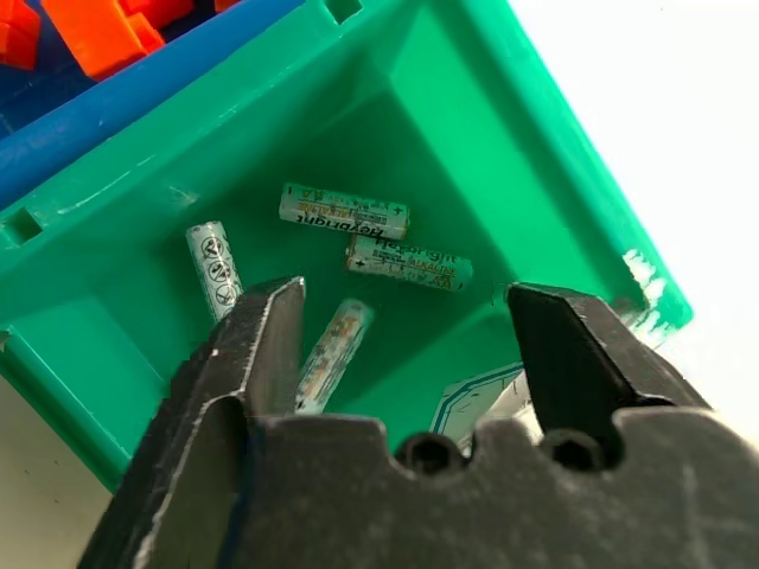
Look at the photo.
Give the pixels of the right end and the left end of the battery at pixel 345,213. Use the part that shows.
409,223 and 280,202
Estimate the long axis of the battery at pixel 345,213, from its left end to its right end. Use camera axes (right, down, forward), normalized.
(0.98, 0.14, 0.12)
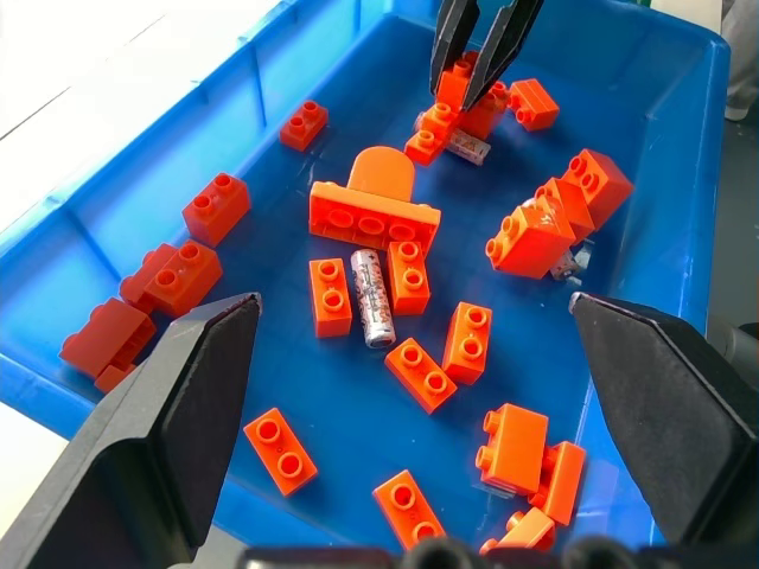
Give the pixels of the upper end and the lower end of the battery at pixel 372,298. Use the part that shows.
362,249 and 383,347
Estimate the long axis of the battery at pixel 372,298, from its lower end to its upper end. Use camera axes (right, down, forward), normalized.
(-0.19, -0.86, 0.48)
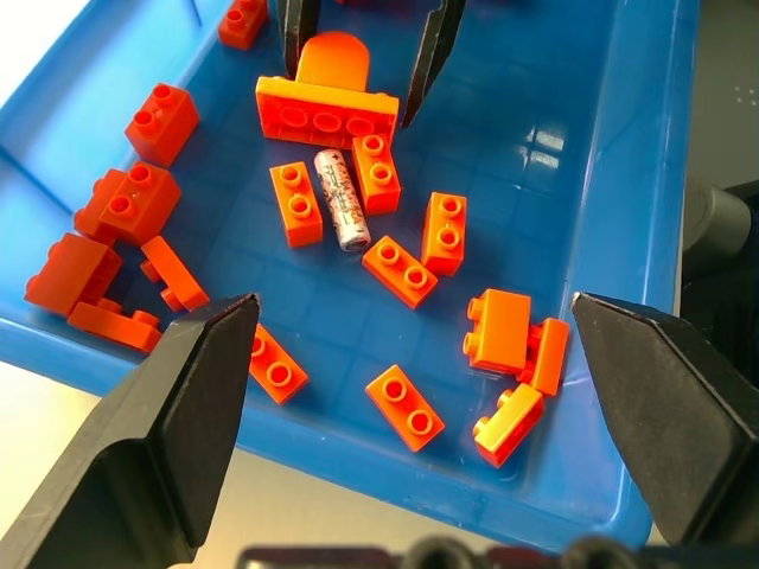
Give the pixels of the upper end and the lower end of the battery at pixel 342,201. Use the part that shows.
325,150 and 358,250
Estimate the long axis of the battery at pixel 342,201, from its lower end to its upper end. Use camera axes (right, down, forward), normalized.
(-0.30, -0.91, 0.30)
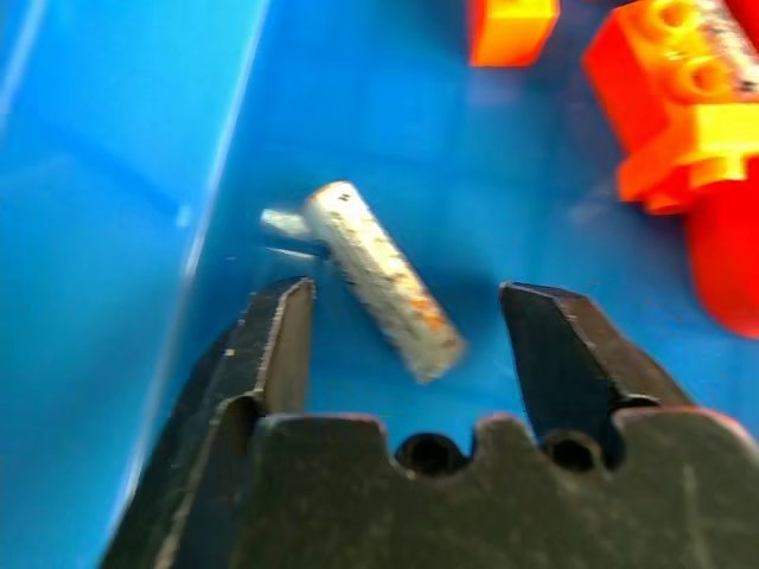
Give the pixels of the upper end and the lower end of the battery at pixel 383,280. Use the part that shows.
321,187 and 445,372
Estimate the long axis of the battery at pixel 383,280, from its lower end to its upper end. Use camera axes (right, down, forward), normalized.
(-0.56, -0.83, 0.06)
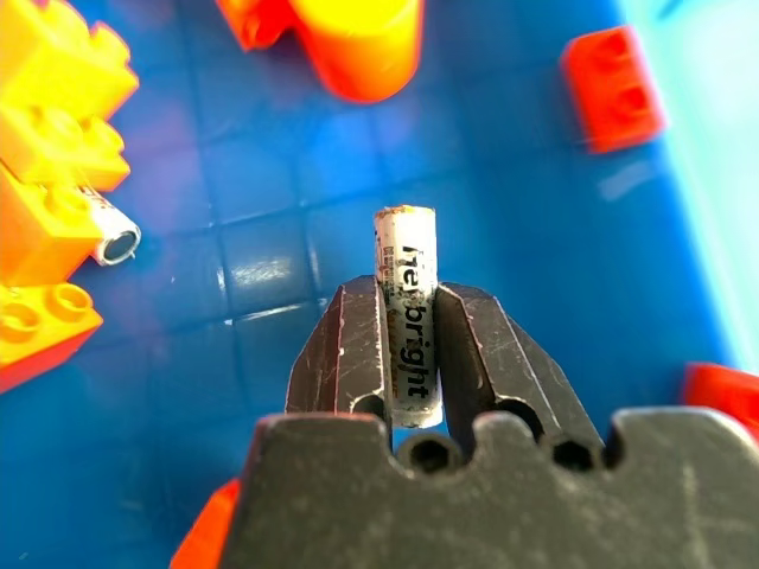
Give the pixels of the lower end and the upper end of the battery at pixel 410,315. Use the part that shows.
417,427 and 402,205
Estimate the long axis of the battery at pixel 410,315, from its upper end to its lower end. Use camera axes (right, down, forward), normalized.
(0.07, 1.00, 0.01)
